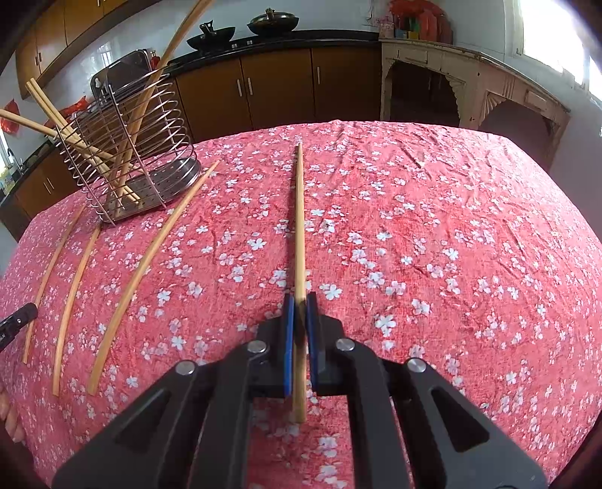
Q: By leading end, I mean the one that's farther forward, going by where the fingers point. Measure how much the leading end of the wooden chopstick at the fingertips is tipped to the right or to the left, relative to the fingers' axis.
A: 0°
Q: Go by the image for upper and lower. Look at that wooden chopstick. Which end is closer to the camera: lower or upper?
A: lower
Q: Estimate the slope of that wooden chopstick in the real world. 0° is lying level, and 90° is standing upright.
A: 0°
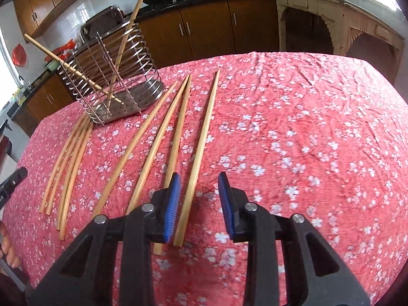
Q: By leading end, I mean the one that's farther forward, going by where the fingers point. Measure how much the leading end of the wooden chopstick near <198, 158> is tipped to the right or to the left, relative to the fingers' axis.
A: right by 14°
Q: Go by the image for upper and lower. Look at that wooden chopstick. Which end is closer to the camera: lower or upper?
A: lower
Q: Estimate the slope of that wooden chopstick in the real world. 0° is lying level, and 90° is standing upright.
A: 1°
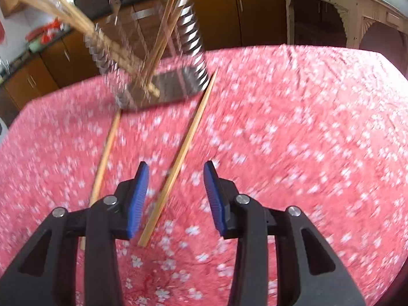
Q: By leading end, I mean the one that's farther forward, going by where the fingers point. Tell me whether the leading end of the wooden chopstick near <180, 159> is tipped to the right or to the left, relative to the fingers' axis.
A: right
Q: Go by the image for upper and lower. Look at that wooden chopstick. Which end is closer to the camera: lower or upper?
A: lower
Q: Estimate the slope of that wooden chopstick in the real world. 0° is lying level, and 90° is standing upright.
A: 1°
